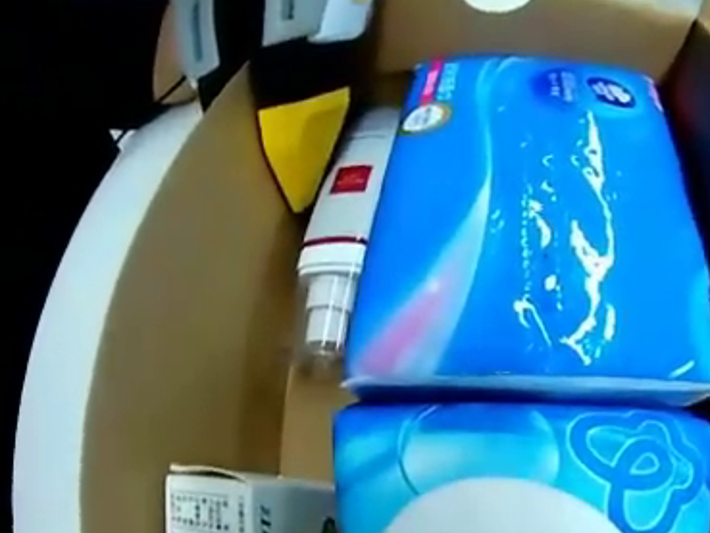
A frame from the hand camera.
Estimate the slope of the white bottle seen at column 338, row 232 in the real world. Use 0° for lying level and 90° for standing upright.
7 degrees
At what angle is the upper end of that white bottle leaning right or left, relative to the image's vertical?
14 degrees right
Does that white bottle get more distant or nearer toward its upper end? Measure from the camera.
more distant
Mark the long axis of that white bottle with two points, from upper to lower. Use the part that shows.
column 379, row 105 and column 313, row 363
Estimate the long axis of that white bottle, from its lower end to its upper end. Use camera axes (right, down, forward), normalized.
(0.16, -0.92, 0.35)
